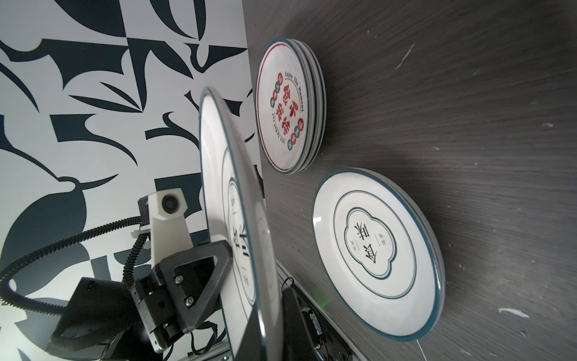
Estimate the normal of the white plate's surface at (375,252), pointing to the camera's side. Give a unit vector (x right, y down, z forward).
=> (-0.86, 0.16, -0.48)
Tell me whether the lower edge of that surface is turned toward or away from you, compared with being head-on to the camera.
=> away
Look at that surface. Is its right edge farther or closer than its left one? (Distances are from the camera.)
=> closer
